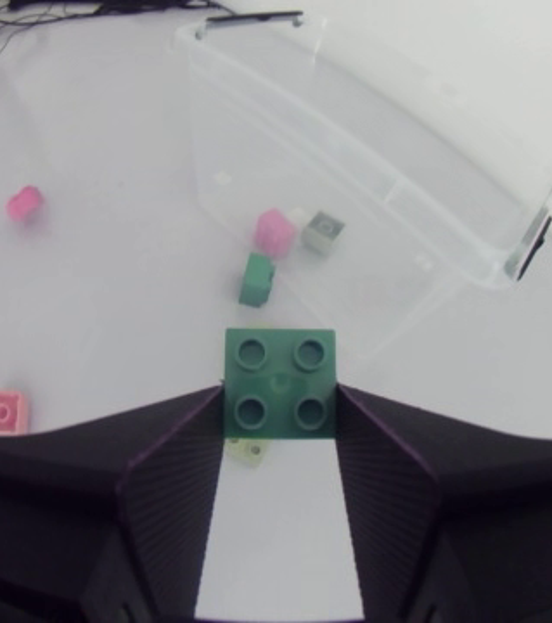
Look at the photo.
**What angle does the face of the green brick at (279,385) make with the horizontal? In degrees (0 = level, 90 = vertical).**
22 degrees.

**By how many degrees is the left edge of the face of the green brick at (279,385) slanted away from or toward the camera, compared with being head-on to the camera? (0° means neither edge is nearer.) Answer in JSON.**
{"direction": "none", "degrees": 0}

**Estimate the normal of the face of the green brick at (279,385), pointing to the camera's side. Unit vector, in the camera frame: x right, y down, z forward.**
(-0.01, -0.20, -0.98)

